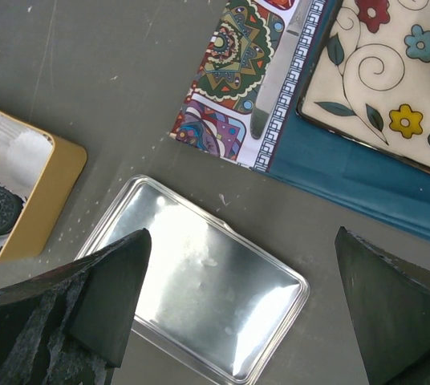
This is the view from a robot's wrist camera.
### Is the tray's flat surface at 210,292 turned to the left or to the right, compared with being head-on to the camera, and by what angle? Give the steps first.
Normal (right, down, forward): x=-0.11, y=-0.09, z=-0.99
Result: left by 7°

